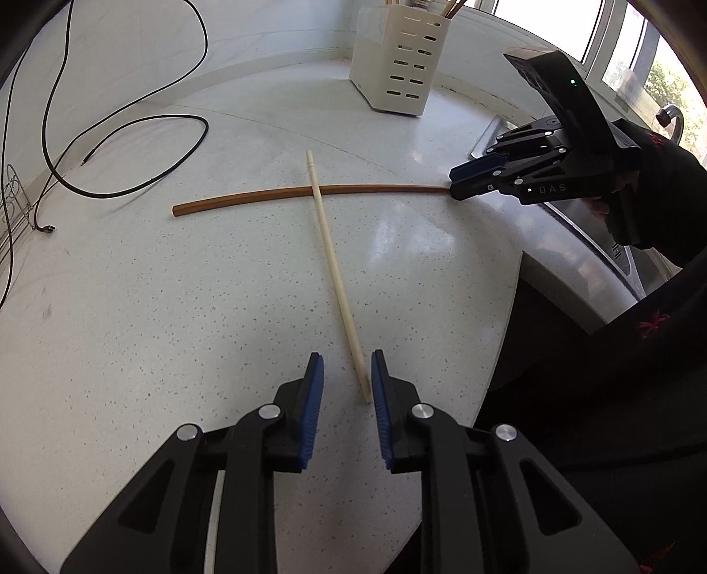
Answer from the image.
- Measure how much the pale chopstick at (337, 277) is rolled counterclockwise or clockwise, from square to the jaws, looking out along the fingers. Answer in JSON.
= {"direction": "counterclockwise", "degrees": 18}
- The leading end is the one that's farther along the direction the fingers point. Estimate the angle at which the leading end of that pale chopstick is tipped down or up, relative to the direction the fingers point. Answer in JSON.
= {"direction": "up", "degrees": 48}
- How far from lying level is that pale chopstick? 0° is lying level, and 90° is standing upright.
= 2°
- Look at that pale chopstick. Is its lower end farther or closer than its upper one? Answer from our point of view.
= closer
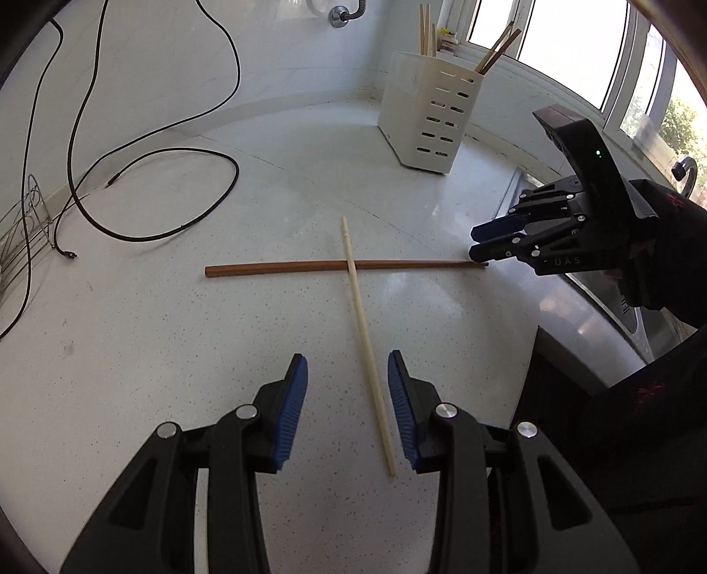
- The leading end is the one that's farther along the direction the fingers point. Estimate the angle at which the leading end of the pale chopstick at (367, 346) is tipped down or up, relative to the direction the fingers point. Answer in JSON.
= {"direction": "up", "degrees": 40}
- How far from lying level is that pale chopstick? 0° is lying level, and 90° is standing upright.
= 1°
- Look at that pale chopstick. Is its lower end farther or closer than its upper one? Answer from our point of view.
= closer
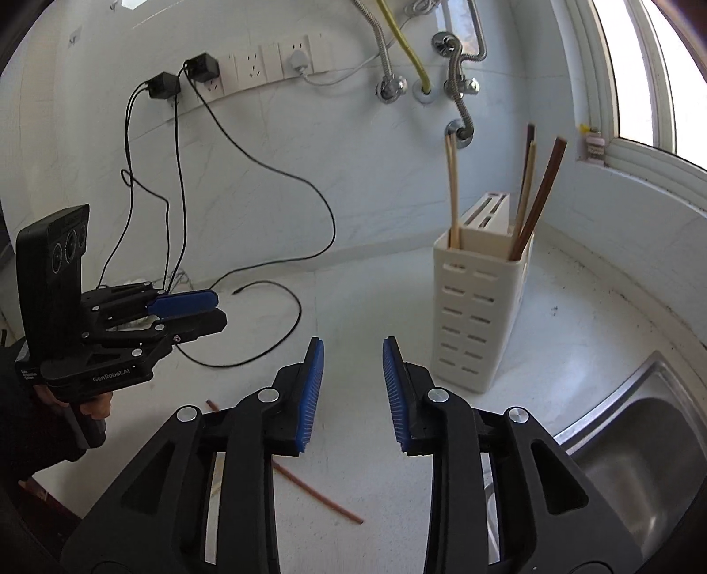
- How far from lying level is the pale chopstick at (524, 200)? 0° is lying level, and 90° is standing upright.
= 76°
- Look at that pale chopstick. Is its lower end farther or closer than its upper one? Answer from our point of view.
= farther
